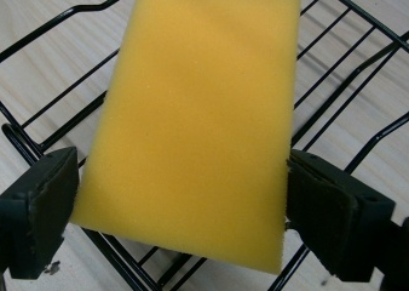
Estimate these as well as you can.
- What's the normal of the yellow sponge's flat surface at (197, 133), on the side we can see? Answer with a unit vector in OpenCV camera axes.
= [0.14, -0.16, -0.98]
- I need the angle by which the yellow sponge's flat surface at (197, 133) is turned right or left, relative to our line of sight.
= 7 degrees right
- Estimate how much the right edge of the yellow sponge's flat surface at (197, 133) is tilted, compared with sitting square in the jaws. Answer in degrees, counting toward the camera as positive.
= 3
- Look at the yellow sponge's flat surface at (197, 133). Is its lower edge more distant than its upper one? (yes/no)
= no
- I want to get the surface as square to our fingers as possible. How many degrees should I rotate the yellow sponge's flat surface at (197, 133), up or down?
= turn it 27 degrees down
